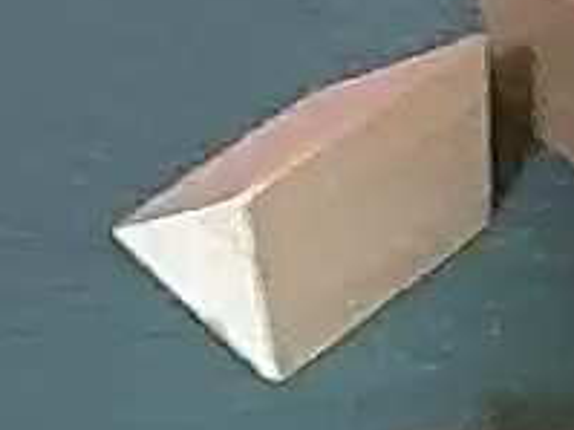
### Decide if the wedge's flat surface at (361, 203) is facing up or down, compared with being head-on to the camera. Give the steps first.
Normal (right, down, forward): x=0.62, y=0.53, z=-0.57
Result: Down.

